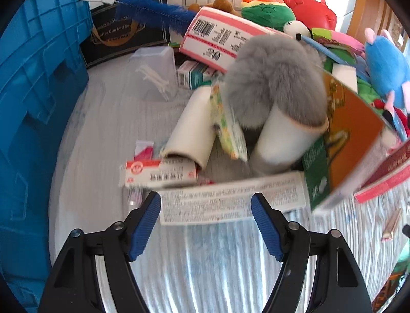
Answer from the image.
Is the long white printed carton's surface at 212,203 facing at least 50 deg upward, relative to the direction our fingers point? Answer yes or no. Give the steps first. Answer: Normal (right, down, forward): (-0.14, -0.30, -0.94)
Fingers: (-0.01, -0.28, 0.96)
Result: no
